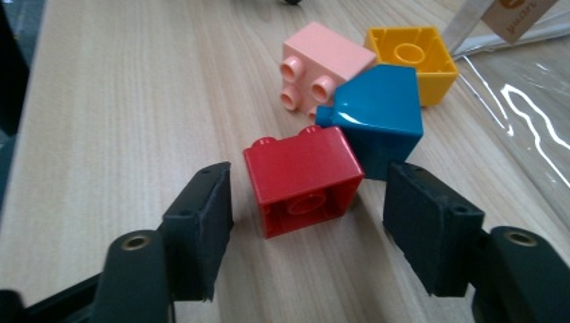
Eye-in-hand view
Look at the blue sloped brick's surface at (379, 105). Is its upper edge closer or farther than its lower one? farther
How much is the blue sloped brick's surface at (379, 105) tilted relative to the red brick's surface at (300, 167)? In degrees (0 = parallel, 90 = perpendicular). 1°
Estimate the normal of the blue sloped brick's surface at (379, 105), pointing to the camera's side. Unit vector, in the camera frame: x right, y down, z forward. [0.00, -0.50, -0.87]
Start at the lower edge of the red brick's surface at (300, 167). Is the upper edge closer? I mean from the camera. no
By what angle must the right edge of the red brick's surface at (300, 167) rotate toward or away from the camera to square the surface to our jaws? turn it away from the camera by 1°
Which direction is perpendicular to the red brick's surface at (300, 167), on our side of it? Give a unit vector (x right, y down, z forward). [-0.01, -0.50, -0.87]
